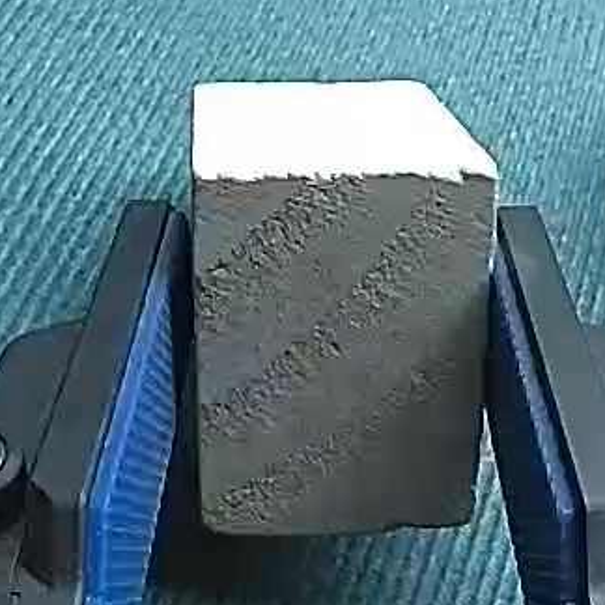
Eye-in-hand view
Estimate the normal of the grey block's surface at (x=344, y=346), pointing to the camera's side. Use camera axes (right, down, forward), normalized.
[0.03, 0.38, -0.92]

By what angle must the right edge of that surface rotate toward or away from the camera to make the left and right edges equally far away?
Turn it 4 deg toward the camera

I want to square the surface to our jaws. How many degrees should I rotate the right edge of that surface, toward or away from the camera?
Turn it 2 deg toward the camera

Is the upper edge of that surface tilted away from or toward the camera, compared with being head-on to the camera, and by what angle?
25 deg toward the camera

